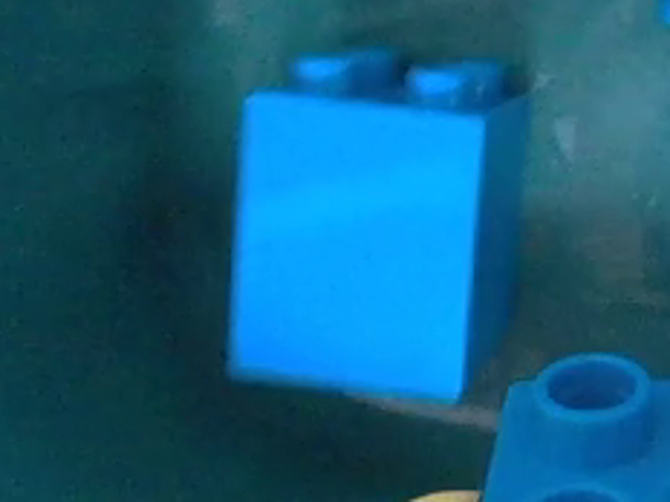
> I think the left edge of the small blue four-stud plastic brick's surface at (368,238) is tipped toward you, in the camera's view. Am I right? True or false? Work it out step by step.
Normal (right, down, forward): x=-0.32, y=0.22, z=-0.92
Result: false
